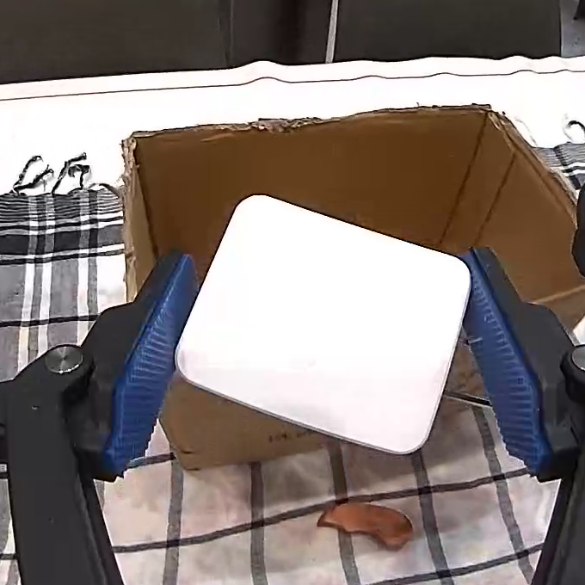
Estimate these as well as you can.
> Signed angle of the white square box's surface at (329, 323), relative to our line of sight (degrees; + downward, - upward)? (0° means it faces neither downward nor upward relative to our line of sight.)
-3
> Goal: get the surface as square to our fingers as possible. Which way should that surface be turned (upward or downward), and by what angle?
Turn it down by 40°.
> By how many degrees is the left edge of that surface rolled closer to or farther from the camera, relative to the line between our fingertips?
Closer by 2°.
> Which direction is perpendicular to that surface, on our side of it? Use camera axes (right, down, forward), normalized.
x=-0.01, y=-0.11, z=-0.99
